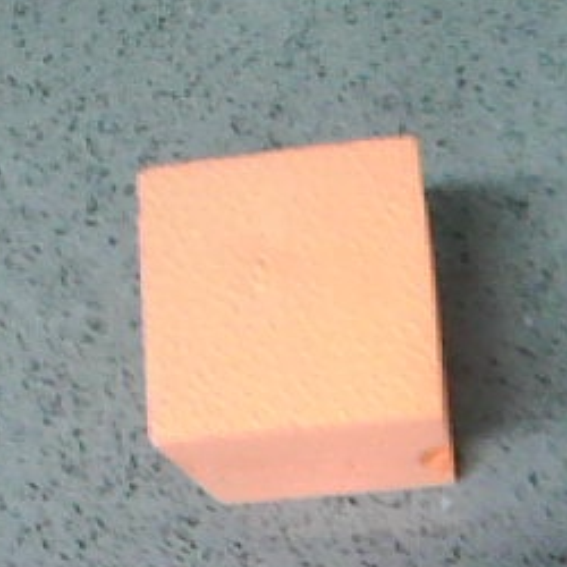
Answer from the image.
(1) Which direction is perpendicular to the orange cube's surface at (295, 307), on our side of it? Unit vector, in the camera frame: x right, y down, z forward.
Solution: (-0.20, -0.40, -0.90)
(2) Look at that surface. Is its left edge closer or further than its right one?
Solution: Further
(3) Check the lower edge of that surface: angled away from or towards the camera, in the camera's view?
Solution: Towards
